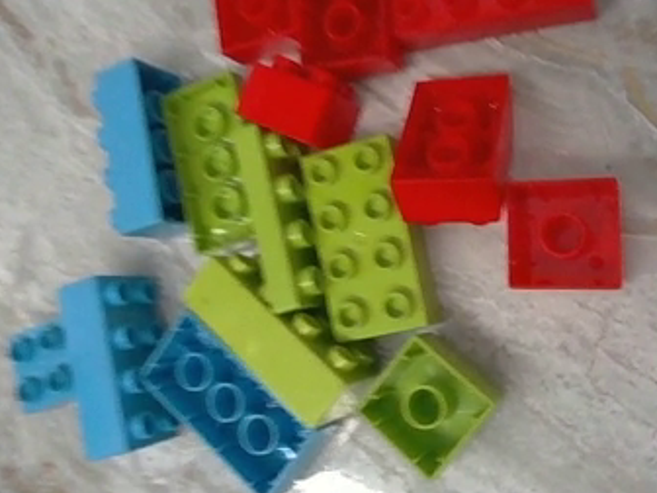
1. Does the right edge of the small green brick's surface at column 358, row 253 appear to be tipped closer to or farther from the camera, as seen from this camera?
closer
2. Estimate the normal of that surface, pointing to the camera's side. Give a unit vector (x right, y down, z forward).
x=-0.37, y=-0.05, z=-0.93
